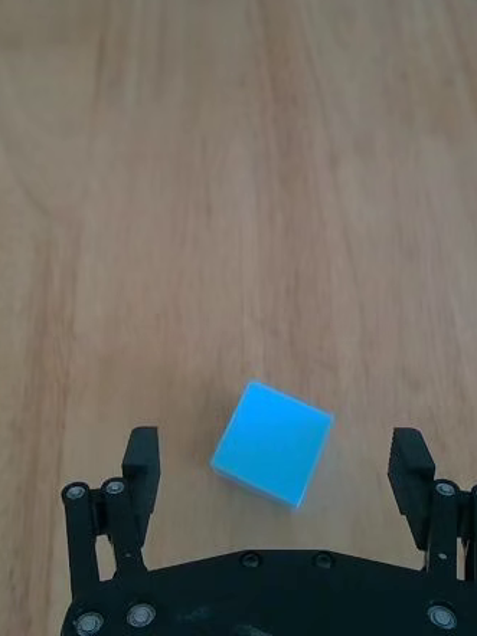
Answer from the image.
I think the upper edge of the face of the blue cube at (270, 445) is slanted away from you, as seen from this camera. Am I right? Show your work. Normal (right, down, forward): [-0.02, -0.37, -0.93]
Result: Yes
